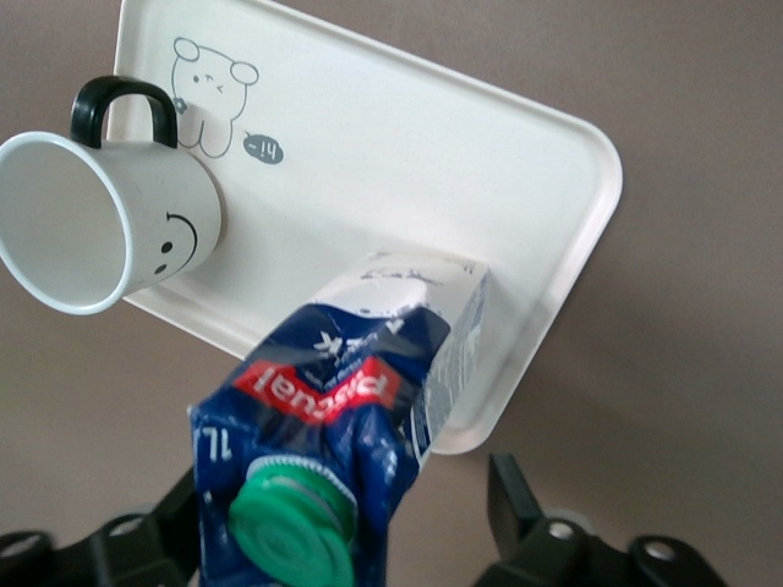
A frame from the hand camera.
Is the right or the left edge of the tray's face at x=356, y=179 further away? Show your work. Normal (right, down, forward): (-0.27, 0.28, -0.92)
Result: The left edge
